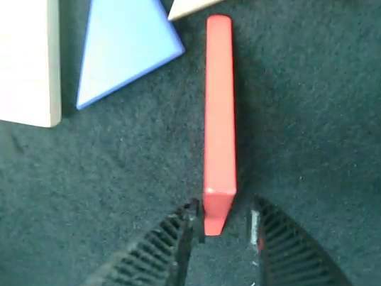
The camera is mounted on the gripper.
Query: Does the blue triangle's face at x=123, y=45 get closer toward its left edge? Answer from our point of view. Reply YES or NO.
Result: NO
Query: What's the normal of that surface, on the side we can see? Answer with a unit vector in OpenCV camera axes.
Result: x=-0.15, y=0.29, z=-0.95
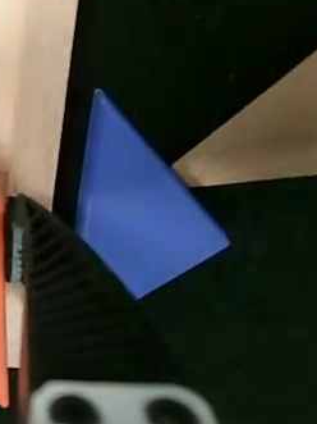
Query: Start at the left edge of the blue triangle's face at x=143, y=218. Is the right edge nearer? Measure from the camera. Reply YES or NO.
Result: NO
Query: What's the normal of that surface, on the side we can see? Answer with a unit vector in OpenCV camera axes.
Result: x=0.16, y=0.52, z=-0.84
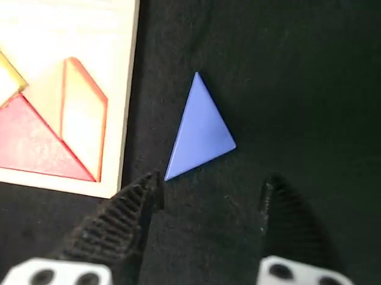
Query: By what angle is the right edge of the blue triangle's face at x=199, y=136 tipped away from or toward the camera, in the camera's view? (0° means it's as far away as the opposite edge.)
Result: 0°.
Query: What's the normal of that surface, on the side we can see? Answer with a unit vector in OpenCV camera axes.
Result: x=-0.04, y=0.23, z=-0.97
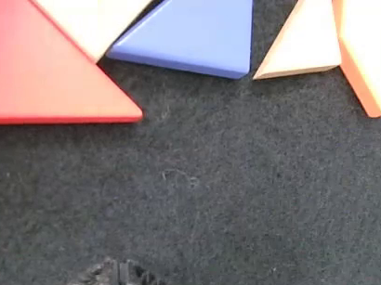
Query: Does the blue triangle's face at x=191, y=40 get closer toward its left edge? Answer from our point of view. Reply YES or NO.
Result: YES
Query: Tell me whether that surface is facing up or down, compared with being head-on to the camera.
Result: Up.
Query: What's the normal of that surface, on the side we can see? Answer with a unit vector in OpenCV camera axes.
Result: x=0.41, y=-0.11, z=-0.91
